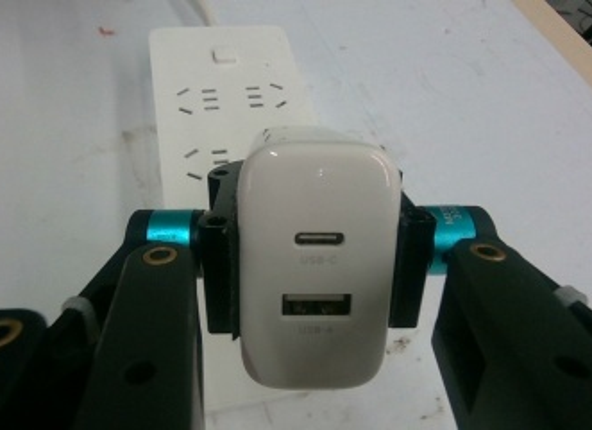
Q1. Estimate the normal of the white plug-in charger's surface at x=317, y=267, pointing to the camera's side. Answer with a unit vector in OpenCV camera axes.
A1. x=0.06, y=0.22, z=-0.97

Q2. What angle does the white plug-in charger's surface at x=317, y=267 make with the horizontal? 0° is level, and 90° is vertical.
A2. 41°.

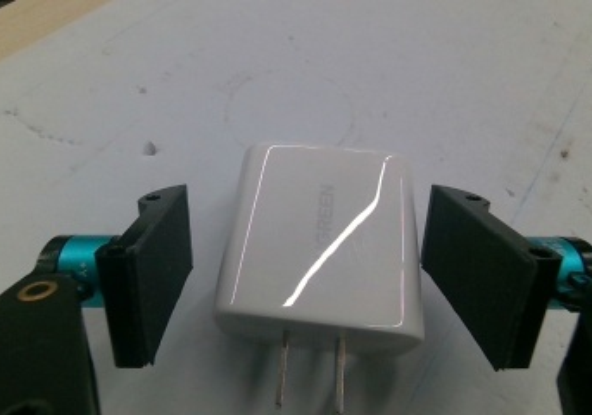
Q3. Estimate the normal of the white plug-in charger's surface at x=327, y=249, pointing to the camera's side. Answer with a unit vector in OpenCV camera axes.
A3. x=0.05, y=-0.50, z=-0.86

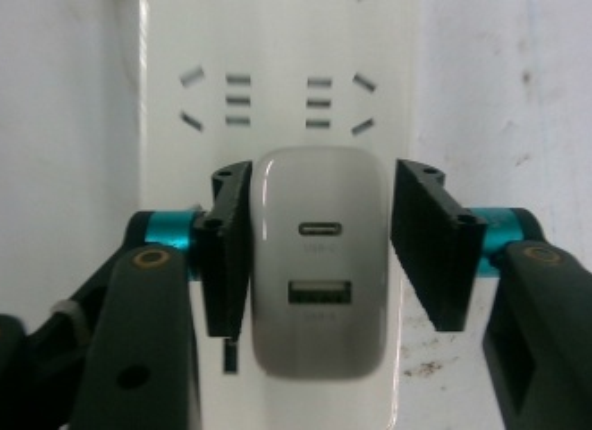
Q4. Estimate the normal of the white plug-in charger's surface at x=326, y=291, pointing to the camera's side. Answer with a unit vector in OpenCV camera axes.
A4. x=-0.07, y=0.12, z=-0.99

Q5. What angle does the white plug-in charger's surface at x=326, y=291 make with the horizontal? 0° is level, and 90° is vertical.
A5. 7°.

